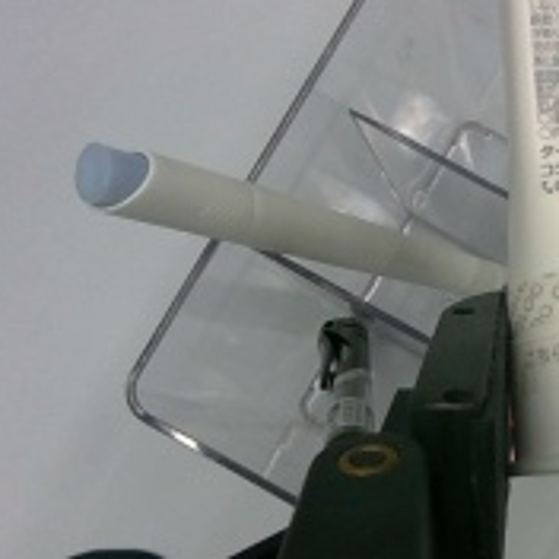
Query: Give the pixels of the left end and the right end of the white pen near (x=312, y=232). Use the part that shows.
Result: (x=75, y=171) and (x=505, y=282)
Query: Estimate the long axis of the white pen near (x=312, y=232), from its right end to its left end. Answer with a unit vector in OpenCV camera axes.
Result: (-0.73, -0.11, -0.67)
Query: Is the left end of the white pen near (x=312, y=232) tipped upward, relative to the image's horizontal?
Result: Yes.
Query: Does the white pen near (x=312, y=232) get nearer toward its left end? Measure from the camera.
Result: Yes.
